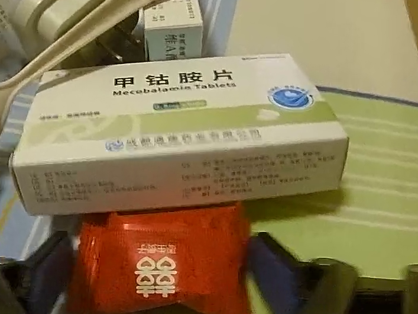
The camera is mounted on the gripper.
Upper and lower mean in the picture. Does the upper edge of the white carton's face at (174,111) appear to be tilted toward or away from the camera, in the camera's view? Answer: Away
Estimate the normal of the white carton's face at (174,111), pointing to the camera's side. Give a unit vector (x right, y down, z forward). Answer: (0.03, -0.78, -0.63)
